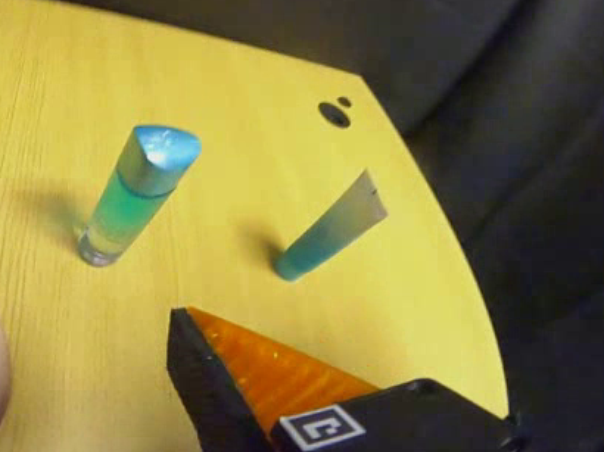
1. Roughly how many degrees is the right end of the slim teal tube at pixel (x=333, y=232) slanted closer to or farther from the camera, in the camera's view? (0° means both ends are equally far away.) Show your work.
Ends: right (x=383, y=185); left (x=279, y=276)
Axis, left to right (right, down, forward): [0.47, -0.49, -0.73]
Result: 46° closer to the camera.
